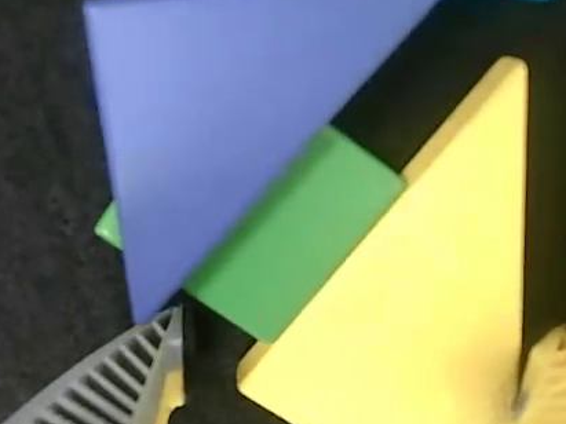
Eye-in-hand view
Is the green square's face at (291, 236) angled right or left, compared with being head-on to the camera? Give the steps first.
Normal (right, down, forward): x=0.17, y=0.38, z=-0.91
Result: Right.
